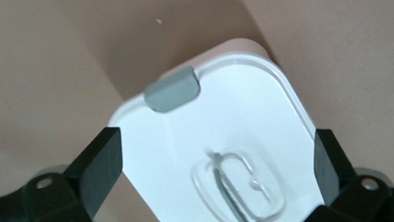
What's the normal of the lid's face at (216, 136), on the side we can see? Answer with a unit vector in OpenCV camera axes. (-0.14, 0.55, -0.82)
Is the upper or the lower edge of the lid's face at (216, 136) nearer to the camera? the upper edge
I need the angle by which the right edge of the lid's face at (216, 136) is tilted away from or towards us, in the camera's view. towards us by 6°
